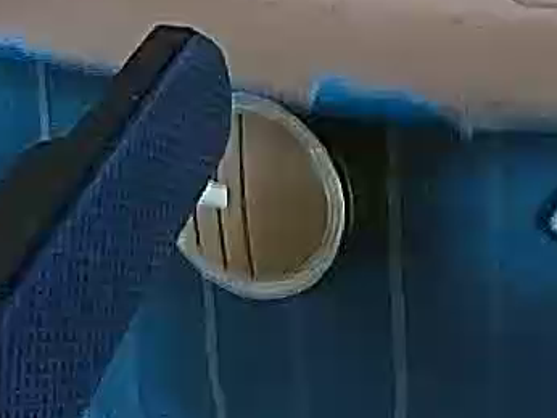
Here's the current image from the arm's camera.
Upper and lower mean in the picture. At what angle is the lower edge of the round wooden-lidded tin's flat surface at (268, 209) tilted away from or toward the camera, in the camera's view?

15° away

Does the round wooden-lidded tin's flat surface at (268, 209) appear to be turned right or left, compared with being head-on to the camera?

left

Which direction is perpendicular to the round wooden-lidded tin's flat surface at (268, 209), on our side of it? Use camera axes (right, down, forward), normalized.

(-0.44, 0.23, -0.87)

